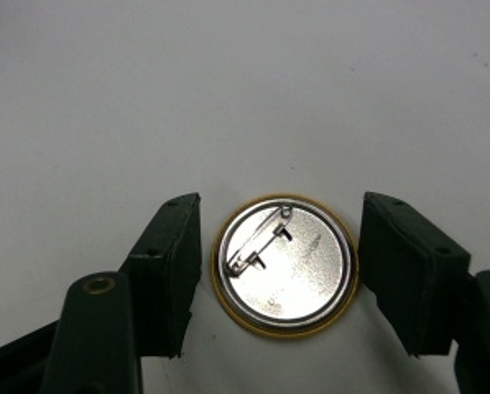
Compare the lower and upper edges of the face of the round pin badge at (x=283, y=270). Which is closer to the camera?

the lower edge

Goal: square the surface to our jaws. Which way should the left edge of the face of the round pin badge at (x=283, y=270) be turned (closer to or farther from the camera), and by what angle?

turn it 1 degree closer to the camera

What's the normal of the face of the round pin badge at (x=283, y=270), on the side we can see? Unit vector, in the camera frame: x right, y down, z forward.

(-0.03, -0.45, -0.89)

